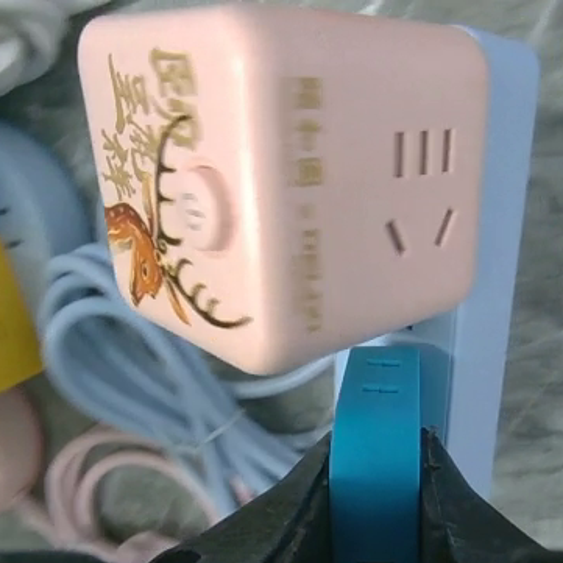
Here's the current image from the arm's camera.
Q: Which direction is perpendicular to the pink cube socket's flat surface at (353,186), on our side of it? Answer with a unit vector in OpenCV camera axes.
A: x=0.53, y=0.23, z=-0.82
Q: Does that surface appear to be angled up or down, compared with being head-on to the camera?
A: down
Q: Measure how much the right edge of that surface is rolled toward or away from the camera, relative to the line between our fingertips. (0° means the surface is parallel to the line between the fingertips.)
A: 43° away from the camera
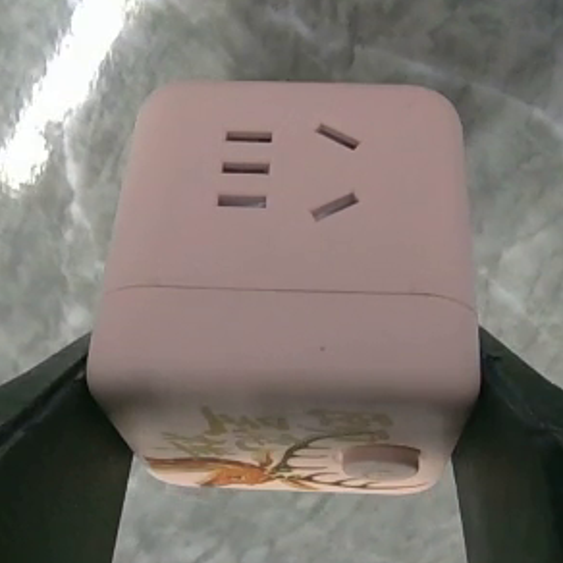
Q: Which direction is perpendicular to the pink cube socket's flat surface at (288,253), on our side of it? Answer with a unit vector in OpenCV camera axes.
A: x=-0.05, y=-0.40, z=-0.91
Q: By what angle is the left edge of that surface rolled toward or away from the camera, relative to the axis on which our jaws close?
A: 0°
